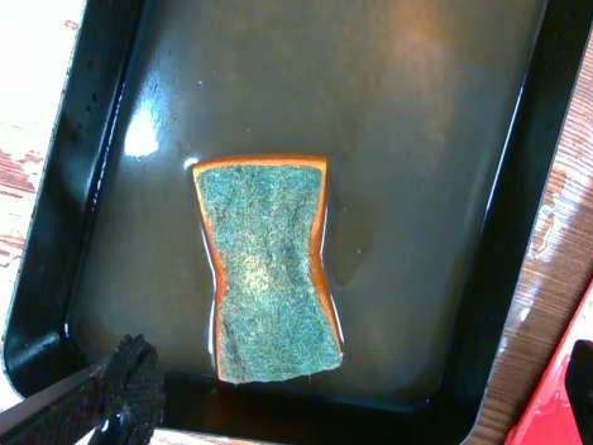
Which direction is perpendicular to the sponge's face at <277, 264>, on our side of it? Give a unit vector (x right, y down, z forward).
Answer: x=0.03, y=0.19, z=-0.98
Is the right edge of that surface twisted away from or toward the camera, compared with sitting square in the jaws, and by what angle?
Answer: Away by 10 degrees
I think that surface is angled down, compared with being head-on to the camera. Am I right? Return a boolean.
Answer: True
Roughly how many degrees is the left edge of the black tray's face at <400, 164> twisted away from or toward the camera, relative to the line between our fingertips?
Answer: Toward by 11 degrees
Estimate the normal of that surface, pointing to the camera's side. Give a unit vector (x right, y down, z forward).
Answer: x=0.04, y=0.10, z=-0.99
